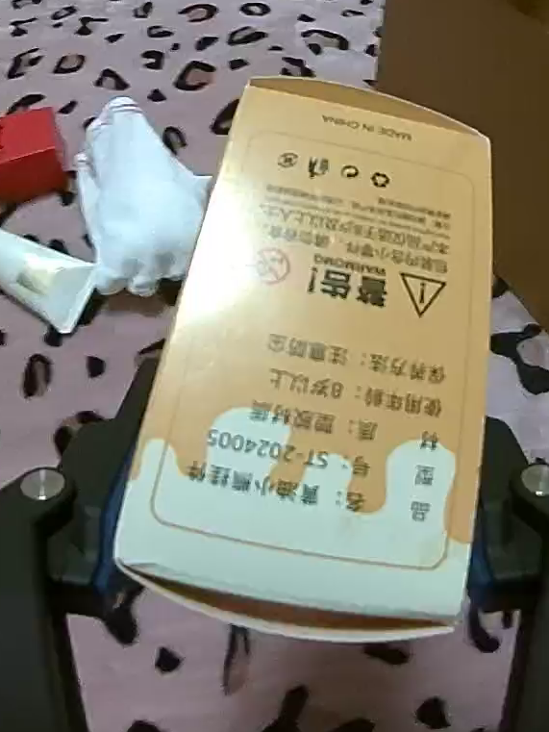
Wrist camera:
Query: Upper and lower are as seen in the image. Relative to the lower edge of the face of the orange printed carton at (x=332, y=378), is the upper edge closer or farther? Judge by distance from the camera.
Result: Farther.
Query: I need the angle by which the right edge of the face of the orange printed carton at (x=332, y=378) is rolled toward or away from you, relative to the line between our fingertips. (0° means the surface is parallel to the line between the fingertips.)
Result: 5 degrees away.
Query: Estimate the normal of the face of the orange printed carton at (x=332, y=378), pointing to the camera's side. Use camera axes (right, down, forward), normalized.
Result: x=0.07, y=-0.28, z=-0.96
